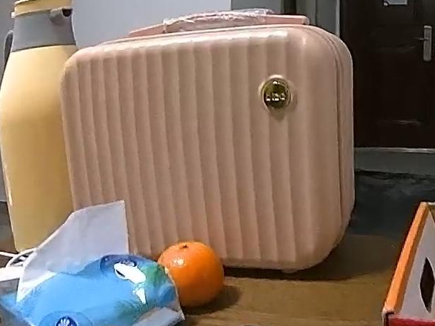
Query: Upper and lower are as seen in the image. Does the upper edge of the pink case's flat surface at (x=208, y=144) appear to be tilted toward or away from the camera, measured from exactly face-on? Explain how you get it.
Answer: Normal (right, down, forward): [-0.39, 0.21, -0.89]
Result: Toward the camera.
